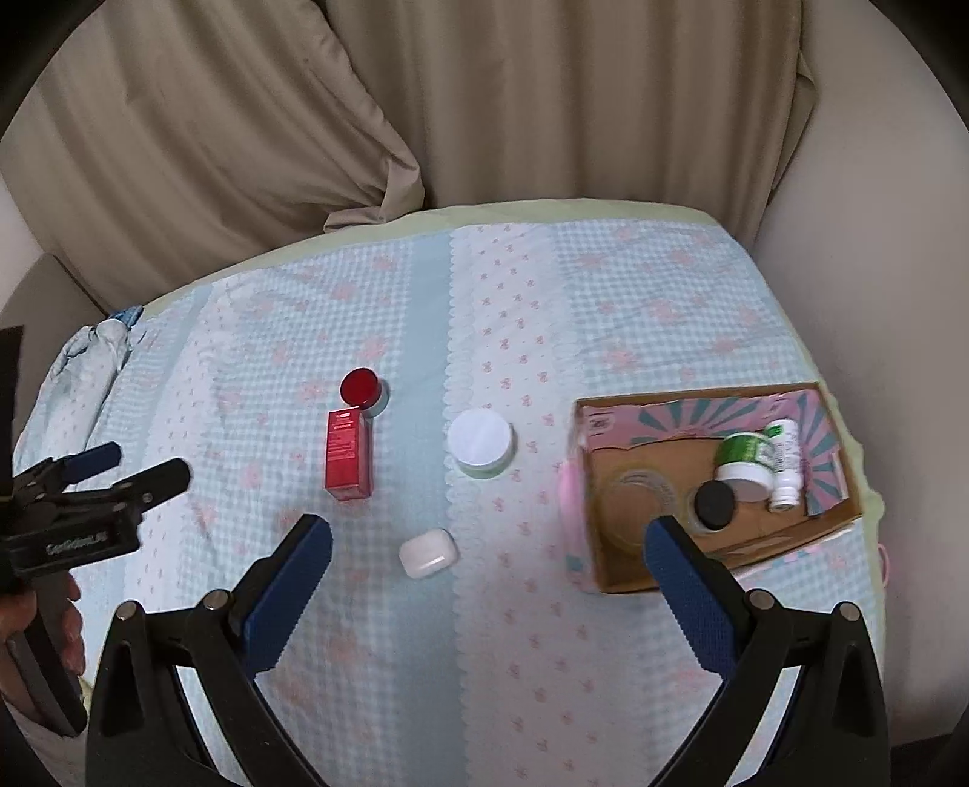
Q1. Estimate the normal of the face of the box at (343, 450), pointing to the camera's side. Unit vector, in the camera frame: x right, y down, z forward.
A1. [-0.04, -0.53, -0.85]

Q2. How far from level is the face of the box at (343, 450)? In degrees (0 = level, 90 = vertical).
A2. 4 degrees

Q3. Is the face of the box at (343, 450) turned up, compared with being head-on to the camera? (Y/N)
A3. Y

